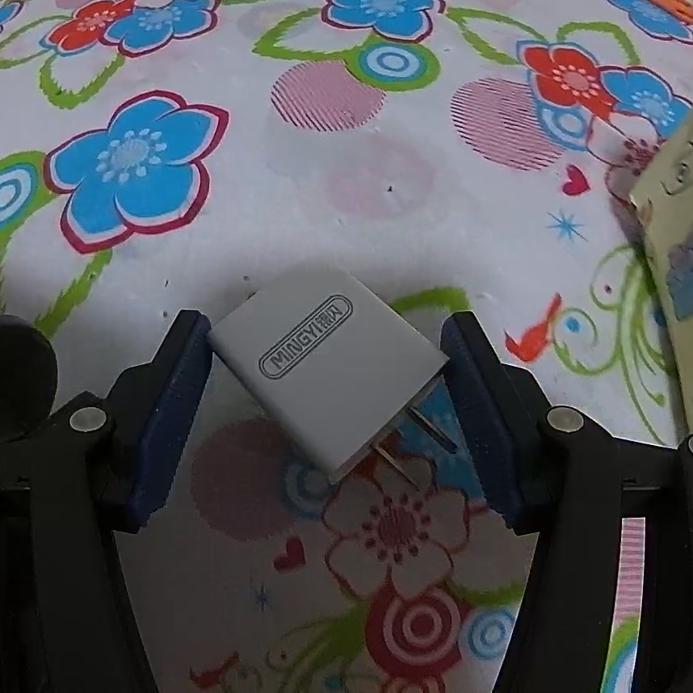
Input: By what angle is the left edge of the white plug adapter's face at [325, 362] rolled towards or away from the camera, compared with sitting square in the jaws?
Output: away by 4 degrees
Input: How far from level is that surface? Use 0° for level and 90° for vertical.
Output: 4 degrees
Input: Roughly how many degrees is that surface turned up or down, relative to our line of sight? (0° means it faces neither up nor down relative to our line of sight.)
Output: up by 18 degrees
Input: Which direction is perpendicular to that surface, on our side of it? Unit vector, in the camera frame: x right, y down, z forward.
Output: (-0.02, -0.35, -0.94)
